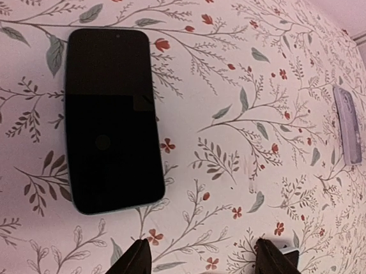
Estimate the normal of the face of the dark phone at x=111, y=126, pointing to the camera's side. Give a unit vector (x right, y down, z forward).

x=0.41, y=-0.17, z=-0.89

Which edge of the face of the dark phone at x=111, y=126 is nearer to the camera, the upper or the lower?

Lower

